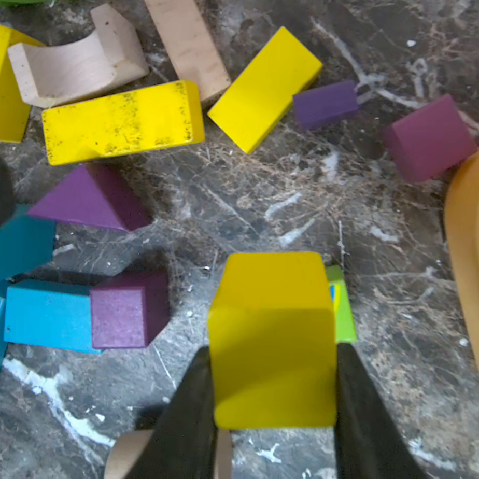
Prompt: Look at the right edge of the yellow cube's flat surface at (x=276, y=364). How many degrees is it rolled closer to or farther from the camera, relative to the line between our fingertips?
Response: closer by 1 degree

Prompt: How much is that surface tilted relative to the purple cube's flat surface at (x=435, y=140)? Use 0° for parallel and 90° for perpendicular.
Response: 12 degrees

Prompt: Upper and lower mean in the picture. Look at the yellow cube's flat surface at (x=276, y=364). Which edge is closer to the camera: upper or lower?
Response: upper

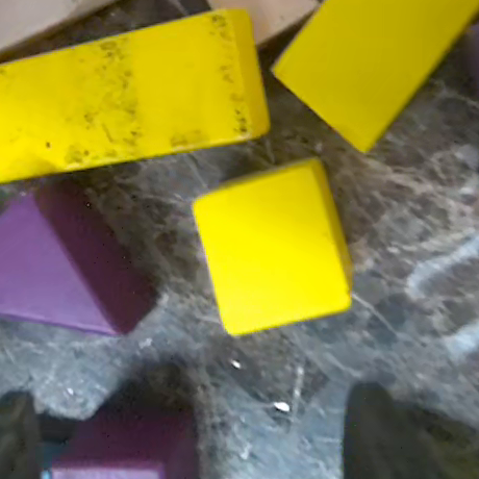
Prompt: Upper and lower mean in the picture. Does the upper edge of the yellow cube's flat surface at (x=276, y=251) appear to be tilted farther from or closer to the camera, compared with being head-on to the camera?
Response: closer

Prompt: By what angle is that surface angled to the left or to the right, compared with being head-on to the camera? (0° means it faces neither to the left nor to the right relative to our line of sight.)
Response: left by 8 degrees

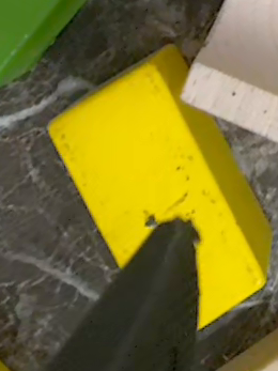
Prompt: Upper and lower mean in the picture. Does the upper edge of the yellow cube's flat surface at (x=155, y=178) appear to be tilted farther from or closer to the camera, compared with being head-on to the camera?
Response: closer

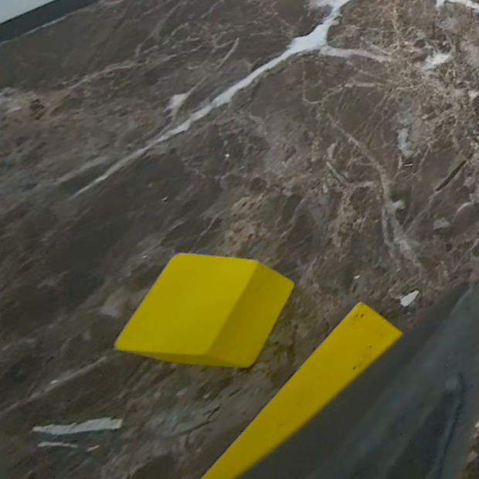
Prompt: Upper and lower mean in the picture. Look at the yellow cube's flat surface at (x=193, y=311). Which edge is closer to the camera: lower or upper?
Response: lower

